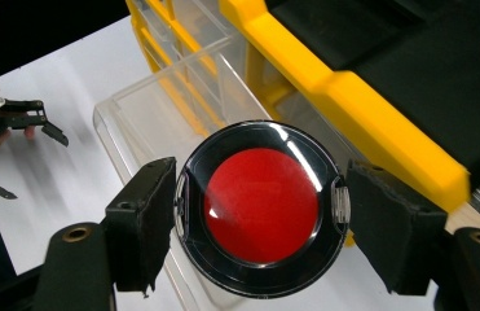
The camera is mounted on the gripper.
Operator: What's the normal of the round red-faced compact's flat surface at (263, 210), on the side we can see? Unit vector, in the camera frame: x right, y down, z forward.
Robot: [0.00, -0.18, -0.98]
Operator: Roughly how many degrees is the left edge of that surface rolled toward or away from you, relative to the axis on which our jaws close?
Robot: 2° away from me.
